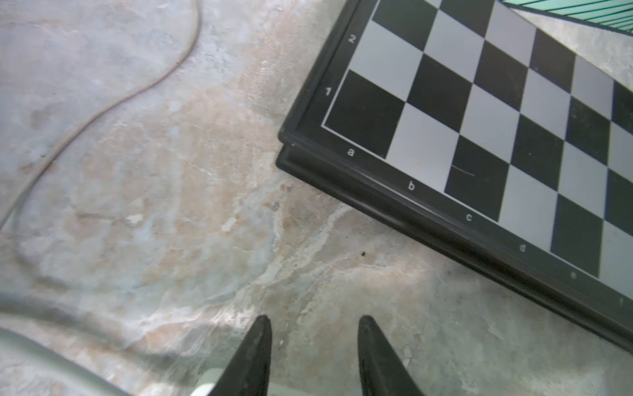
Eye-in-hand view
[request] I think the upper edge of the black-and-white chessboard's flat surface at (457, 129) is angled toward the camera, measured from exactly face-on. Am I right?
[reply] no
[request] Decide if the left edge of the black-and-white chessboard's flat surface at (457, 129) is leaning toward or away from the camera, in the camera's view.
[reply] toward
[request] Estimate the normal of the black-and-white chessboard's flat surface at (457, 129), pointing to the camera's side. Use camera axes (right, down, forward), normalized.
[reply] (0.19, -0.20, -0.96)
